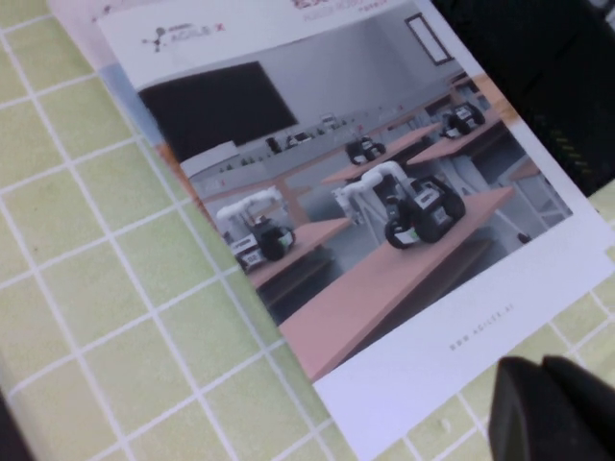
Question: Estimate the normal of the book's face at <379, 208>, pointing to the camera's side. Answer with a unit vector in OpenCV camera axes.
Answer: (0.25, -0.39, -0.88)

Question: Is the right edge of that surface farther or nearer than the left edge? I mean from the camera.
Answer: farther

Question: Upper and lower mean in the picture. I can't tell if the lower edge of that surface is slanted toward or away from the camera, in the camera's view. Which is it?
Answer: toward

